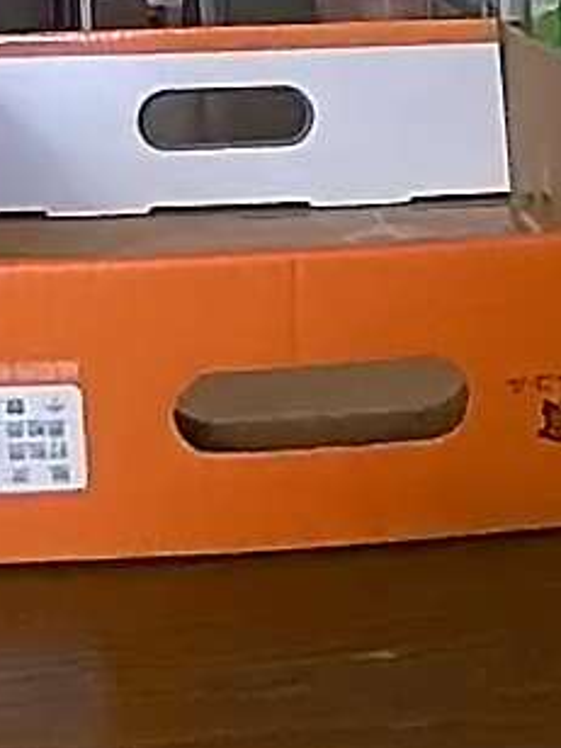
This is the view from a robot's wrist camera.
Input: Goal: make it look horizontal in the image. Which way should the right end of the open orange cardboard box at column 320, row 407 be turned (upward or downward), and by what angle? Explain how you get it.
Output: Ends: right column 468, row 397; left column 173, row 416
Result: Turn it downward by 4°
